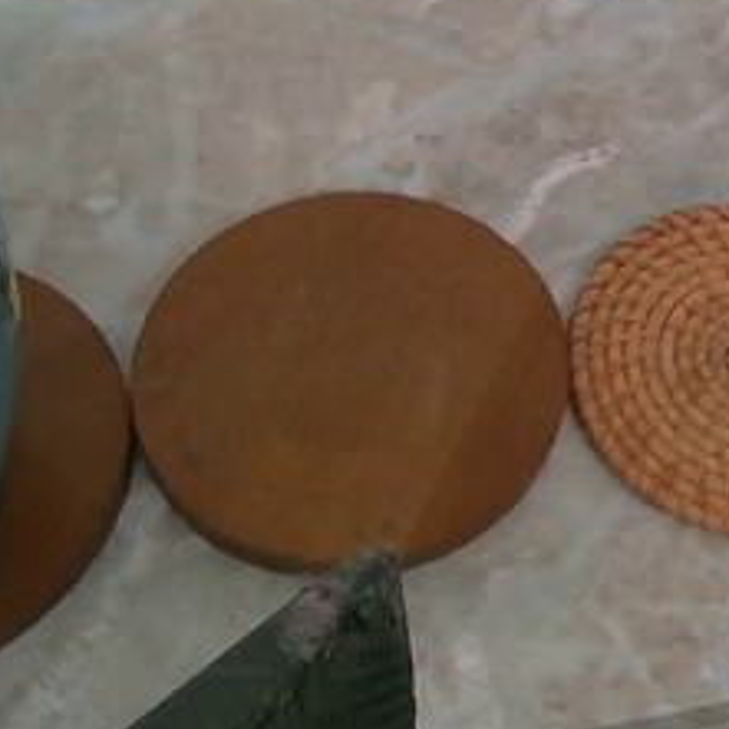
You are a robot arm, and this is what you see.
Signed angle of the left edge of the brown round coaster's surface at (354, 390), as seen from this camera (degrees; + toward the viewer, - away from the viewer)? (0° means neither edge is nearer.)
0

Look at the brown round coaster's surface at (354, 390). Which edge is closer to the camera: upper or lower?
the lower edge

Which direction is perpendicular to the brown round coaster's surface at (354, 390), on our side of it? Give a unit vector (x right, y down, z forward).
x=0.00, y=-0.50, z=-0.87

